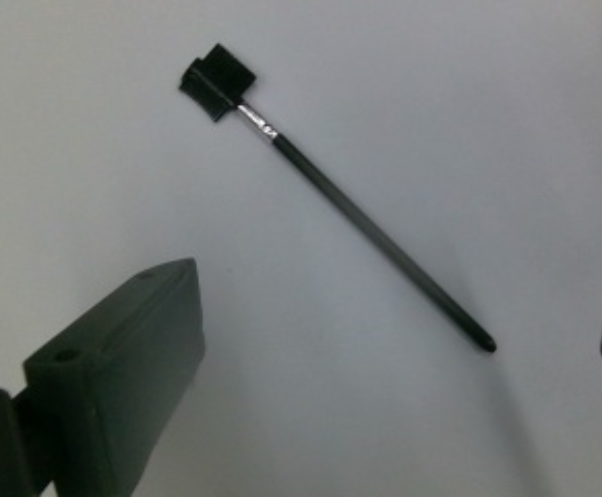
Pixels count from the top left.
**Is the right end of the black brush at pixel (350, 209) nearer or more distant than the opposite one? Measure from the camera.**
Nearer.

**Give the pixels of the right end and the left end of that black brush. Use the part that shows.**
(494, 349) and (196, 60)

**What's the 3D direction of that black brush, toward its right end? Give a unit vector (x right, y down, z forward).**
[0.68, 0.69, -0.23]

